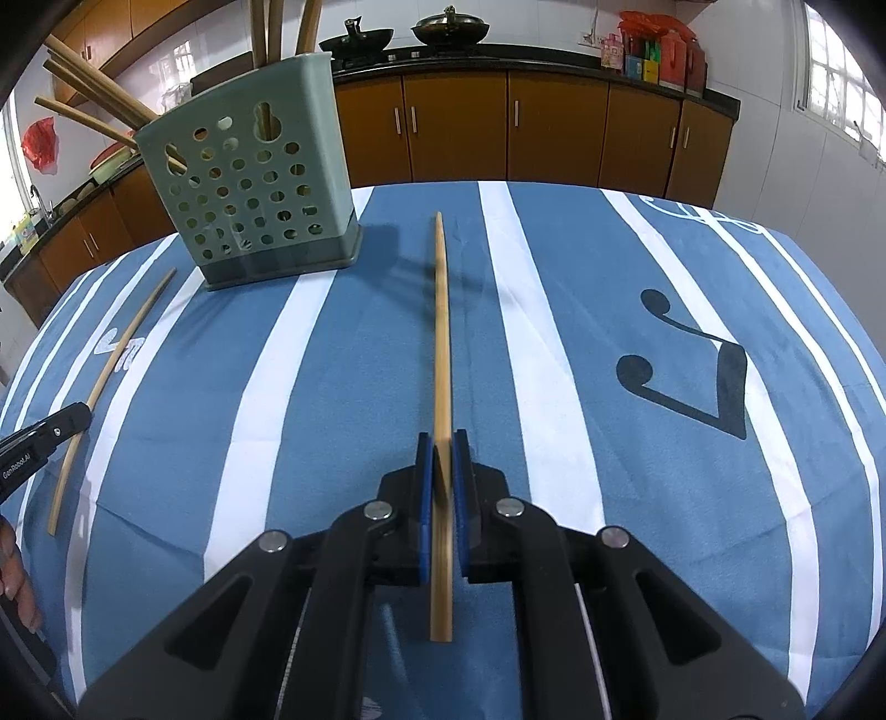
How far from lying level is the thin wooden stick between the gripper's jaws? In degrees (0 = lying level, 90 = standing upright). 1°
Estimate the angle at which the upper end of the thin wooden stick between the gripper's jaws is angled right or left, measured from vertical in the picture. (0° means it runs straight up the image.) 0°
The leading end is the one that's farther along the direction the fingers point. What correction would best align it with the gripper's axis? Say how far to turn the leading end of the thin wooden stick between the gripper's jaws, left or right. 0°
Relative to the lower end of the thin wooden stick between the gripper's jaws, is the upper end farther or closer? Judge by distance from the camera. farther
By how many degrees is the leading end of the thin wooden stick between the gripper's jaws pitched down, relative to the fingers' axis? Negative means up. -35
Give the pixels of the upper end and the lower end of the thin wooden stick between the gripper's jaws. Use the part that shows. [440, 212] and [444, 642]
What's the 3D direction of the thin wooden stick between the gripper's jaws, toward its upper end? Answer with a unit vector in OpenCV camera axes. [-0.01, -0.76, 0.65]
